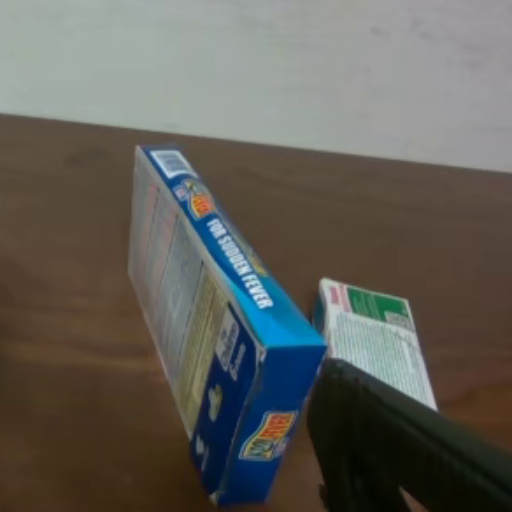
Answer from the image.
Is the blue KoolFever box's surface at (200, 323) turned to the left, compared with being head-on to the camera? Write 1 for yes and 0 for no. 1
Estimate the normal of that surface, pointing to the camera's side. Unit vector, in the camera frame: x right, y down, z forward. [-0.89, 0.06, -0.45]
